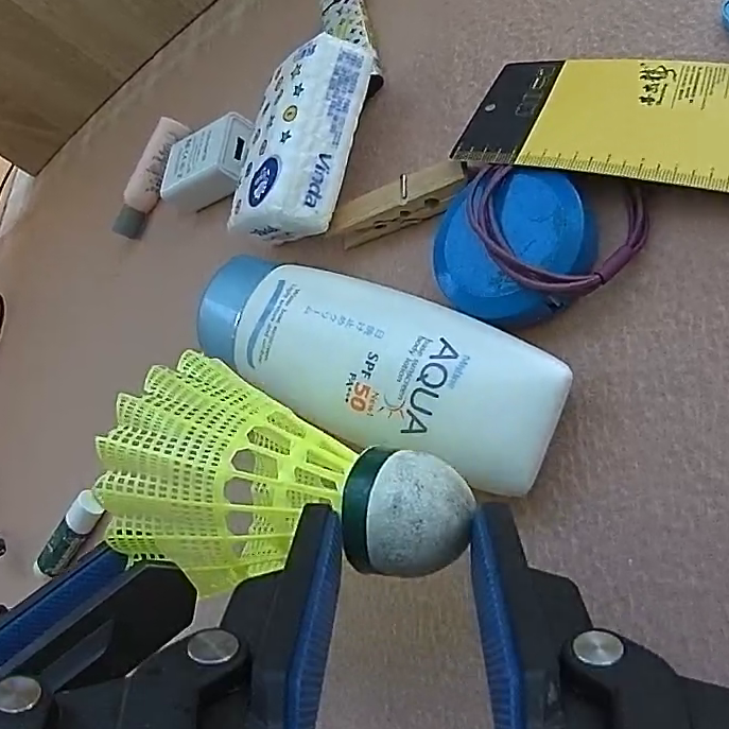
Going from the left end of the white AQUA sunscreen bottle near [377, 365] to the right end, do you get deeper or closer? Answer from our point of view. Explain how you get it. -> Ends: right [552, 437]; left [202, 293]
Axis, left to right (right, down, forward): (0.73, 0.30, -0.62)
Result: closer
